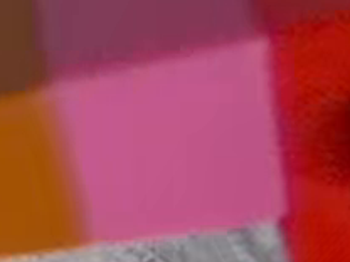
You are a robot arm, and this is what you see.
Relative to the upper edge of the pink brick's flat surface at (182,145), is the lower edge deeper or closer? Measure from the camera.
Deeper
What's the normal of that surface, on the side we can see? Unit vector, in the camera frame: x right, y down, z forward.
(0.21, 0.66, -0.72)
